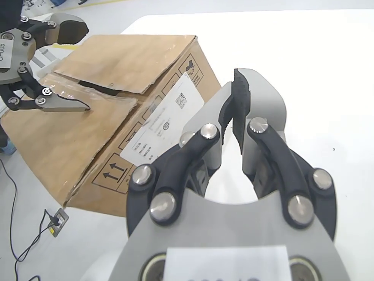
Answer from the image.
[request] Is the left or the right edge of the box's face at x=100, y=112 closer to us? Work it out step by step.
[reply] Normal (right, down, forward): x=-0.47, y=-0.40, z=-0.79
Result: right
